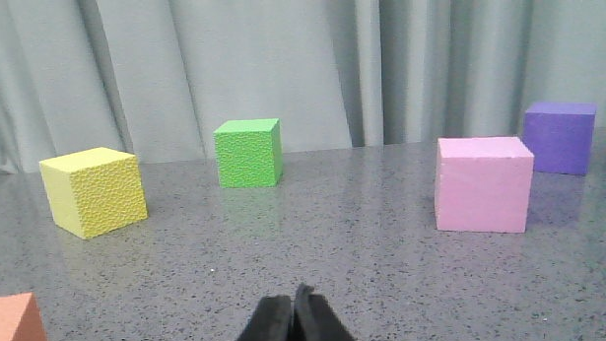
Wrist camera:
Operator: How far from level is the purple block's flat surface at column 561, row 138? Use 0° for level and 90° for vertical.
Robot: 90 degrees.
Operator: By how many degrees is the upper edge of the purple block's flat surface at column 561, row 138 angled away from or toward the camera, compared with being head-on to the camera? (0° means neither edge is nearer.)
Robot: Toward by 13 degrees.
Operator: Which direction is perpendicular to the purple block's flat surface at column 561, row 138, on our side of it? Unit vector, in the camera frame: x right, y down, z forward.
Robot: x=-0.53, y=0.28, z=-0.80
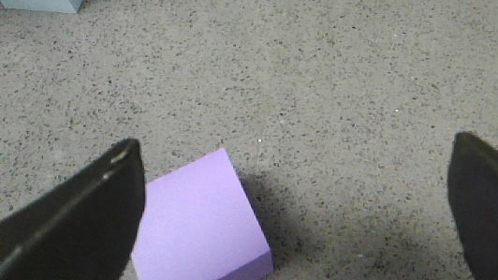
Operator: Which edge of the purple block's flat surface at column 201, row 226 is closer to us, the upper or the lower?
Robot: Lower.
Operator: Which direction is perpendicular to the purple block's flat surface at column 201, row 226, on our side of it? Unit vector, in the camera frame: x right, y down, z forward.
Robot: x=-0.06, y=-0.38, z=-0.92
